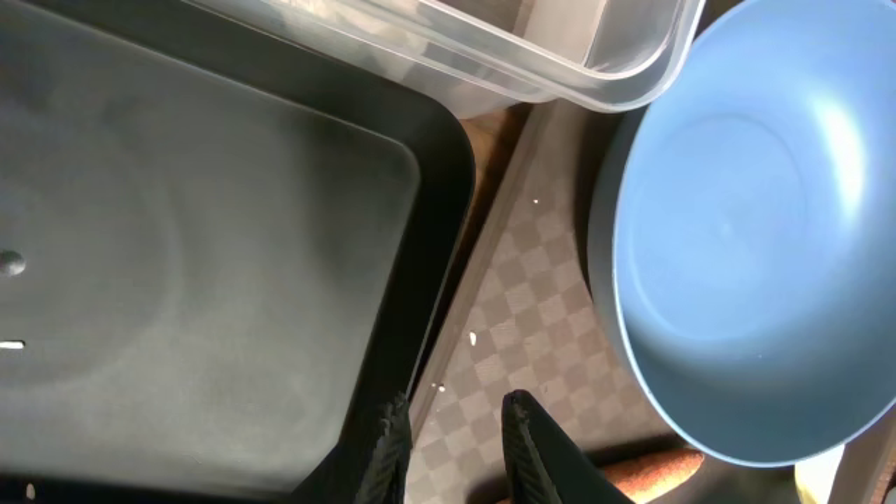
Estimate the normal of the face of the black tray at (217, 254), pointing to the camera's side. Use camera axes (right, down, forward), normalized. (0.29, 0.12, -0.95)
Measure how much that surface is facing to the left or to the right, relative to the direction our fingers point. Right by 18°
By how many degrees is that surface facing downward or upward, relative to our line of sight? Down by 7°
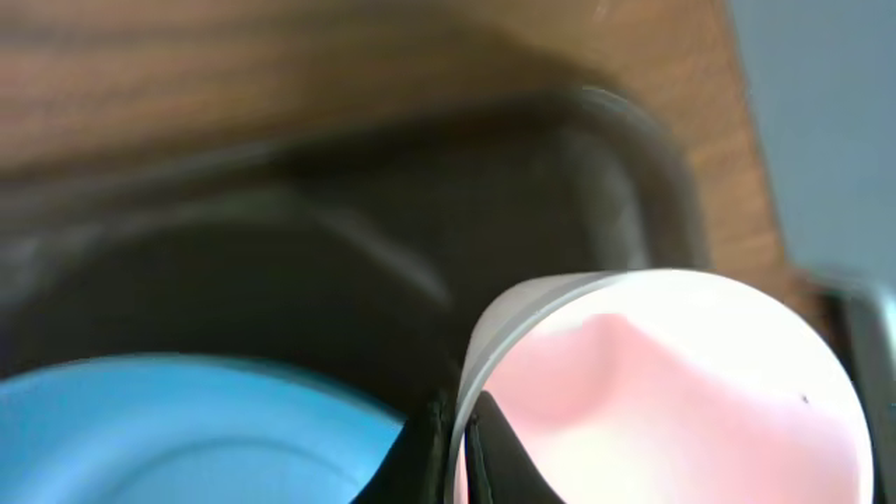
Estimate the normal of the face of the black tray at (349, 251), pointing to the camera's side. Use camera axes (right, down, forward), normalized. (0.08, 0.06, -0.99)
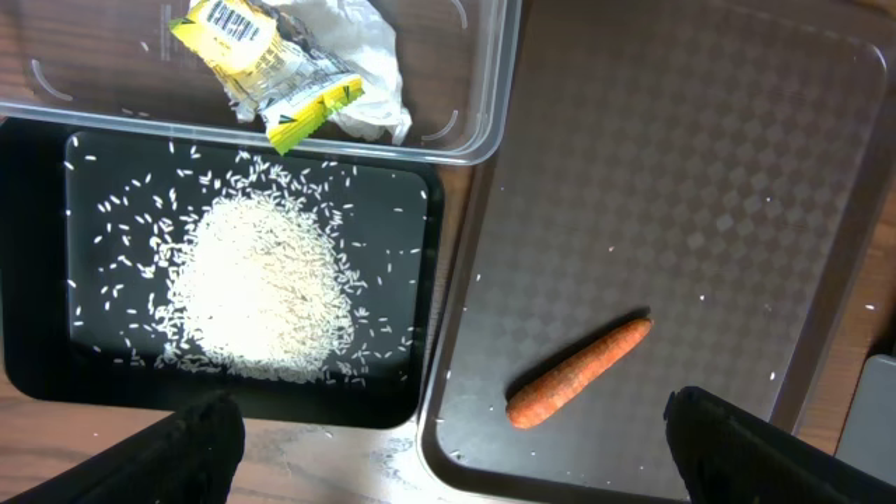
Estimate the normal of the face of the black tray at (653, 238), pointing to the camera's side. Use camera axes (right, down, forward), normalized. (0.05, 0.17, -0.98)
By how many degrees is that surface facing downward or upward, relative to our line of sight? Down by 9°
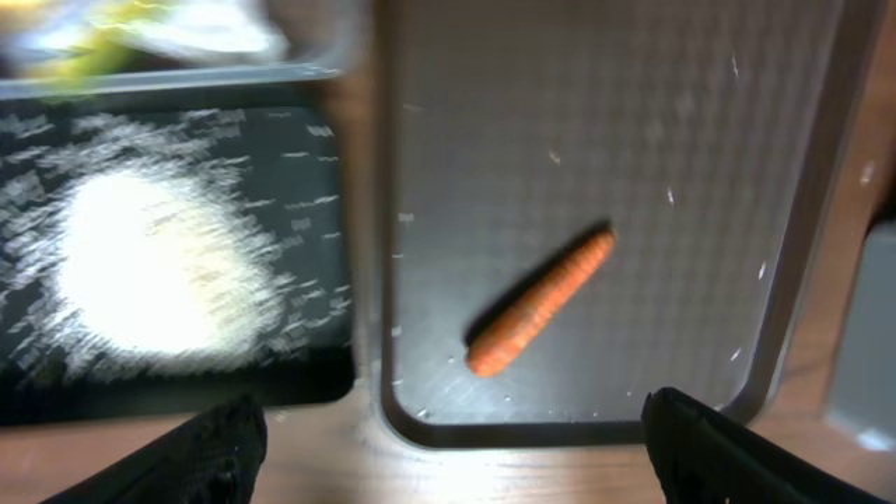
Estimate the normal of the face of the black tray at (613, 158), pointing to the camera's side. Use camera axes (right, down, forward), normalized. (0.09, 0.28, -0.96)
